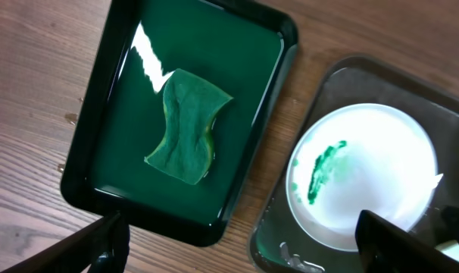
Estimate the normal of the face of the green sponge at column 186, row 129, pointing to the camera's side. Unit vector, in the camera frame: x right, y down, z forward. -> x=-0.02, y=0.17, z=-0.99
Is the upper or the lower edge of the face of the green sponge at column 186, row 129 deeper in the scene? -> the lower edge
